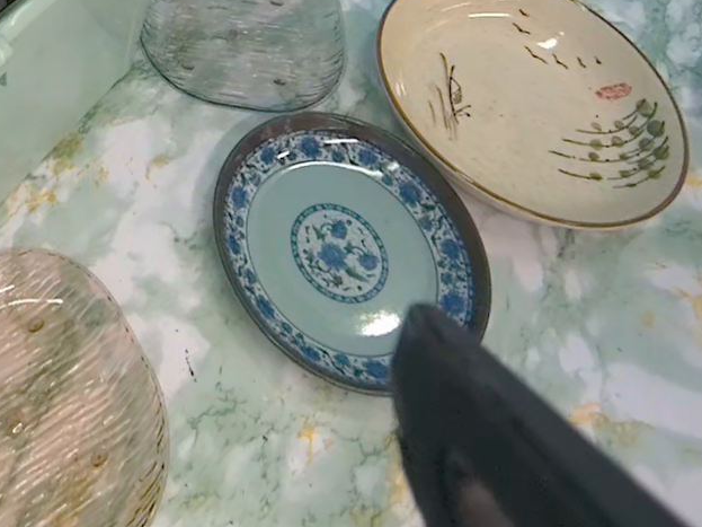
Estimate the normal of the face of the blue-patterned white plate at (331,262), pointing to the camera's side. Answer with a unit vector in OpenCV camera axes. x=0.31, y=-0.41, z=-0.86
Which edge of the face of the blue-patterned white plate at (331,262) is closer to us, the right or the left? The left edge.
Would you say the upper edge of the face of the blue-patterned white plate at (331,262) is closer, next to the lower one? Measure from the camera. No.
